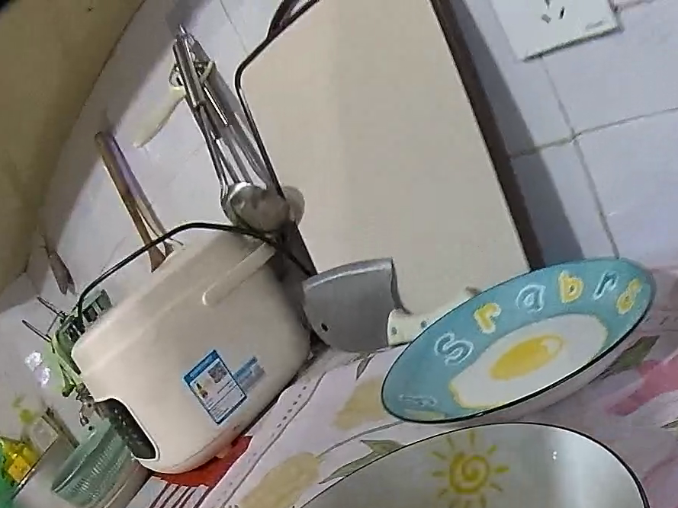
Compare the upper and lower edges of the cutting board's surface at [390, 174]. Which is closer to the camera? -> the upper edge
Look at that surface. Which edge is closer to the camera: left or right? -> the right edge
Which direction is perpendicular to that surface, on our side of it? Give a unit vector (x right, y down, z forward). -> [-0.70, 0.34, -0.63]
